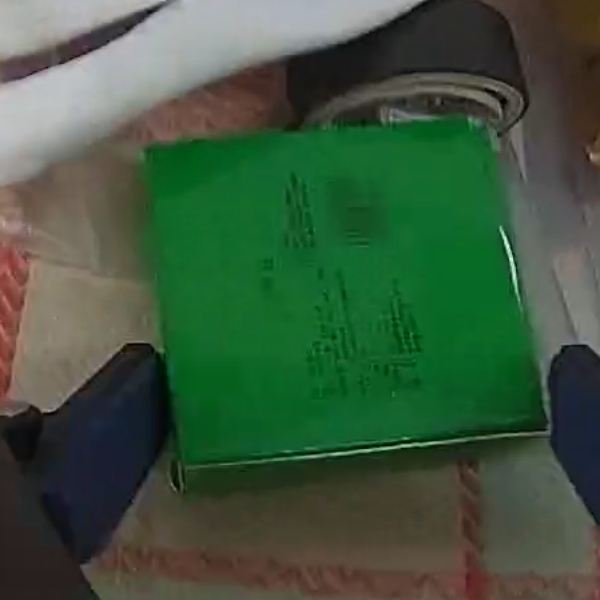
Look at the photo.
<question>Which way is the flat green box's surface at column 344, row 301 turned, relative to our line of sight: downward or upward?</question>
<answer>Upward</answer>
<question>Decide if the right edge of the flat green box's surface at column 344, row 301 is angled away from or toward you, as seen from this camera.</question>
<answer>Away from me</answer>
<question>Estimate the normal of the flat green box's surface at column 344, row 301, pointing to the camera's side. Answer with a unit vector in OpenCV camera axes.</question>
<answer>(0.09, -0.43, -0.90)</answer>
